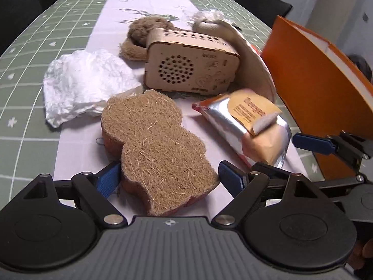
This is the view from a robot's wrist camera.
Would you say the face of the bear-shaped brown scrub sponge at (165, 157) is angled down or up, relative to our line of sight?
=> up
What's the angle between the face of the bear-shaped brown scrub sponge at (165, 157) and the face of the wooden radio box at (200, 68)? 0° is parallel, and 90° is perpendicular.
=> 88 deg
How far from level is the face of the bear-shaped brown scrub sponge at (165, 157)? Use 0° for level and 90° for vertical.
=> 3 deg
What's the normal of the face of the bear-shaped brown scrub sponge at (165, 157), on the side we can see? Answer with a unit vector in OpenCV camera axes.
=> (0.18, -0.55, -0.82)
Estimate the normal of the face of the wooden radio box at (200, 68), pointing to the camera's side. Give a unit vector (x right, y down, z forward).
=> (0.11, 0.81, -0.57)
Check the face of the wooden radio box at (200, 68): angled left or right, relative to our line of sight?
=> right
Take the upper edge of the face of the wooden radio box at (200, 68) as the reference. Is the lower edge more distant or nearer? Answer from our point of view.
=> more distant
